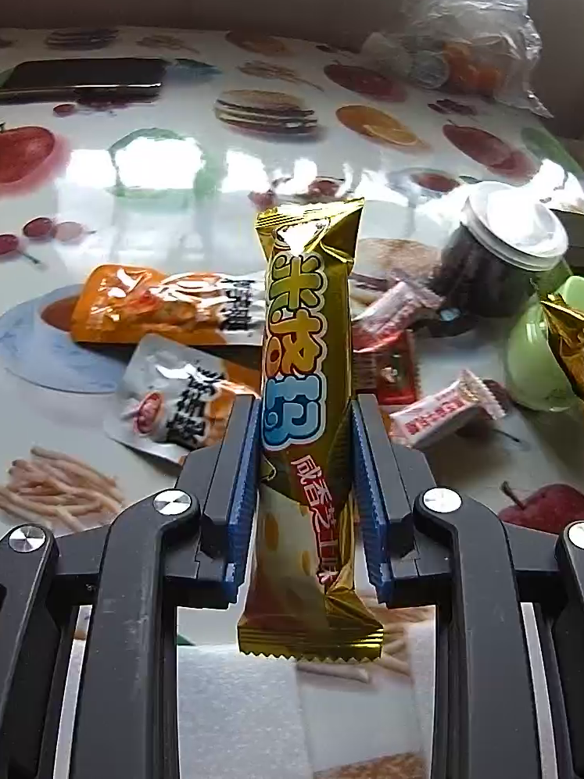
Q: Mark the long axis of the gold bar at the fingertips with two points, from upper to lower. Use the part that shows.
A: (310, 196) and (306, 663)
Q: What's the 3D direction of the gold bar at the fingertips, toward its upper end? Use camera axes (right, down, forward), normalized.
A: [0.02, -0.96, 0.29]
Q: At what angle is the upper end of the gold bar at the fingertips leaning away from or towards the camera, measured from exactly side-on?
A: away by 15 degrees
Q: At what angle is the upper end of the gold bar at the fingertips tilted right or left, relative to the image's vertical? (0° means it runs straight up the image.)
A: 0 degrees
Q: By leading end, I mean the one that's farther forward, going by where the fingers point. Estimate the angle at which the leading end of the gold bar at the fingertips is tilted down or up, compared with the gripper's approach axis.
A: up by 46 degrees
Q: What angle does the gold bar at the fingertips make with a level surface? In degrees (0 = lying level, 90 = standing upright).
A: 13 degrees
